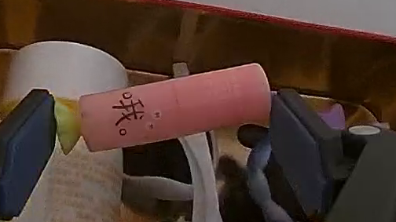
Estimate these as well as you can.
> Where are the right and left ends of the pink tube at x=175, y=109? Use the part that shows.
x=270, y=92 and x=80, y=124
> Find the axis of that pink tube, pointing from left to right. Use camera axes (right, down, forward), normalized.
x=0.98, y=-0.17, z=0.14
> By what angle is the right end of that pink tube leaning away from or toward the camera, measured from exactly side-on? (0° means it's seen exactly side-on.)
Away by 6°
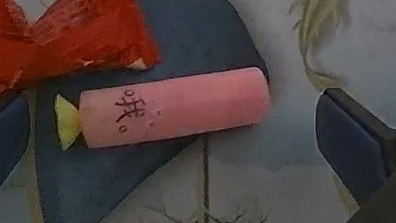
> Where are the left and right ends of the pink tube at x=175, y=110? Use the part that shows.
x=80, y=123 and x=269, y=94
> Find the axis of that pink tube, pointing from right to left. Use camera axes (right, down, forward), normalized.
x=-0.95, y=0.15, z=-0.28
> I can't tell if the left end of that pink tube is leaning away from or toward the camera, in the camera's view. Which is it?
Toward
